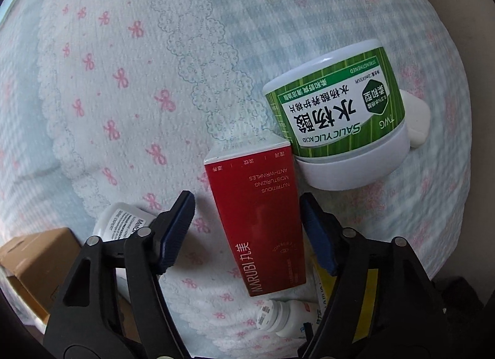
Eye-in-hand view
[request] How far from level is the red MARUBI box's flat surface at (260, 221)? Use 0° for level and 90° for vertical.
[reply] 1°
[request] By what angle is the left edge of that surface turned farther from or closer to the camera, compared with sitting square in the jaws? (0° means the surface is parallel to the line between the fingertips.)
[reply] 4° closer to the camera
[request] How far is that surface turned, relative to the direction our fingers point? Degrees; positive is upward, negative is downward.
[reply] 6
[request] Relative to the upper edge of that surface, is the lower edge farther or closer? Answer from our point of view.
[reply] Farther
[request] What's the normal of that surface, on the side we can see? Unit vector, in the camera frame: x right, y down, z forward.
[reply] [0.07, 0.33, -0.94]
